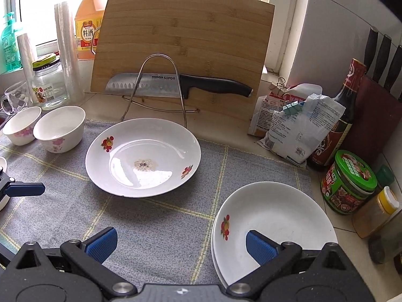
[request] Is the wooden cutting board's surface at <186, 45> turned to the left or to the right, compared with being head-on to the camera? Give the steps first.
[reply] Normal (right, down, forward): x=-0.15, y=0.27, z=-0.95
Result: To the left.
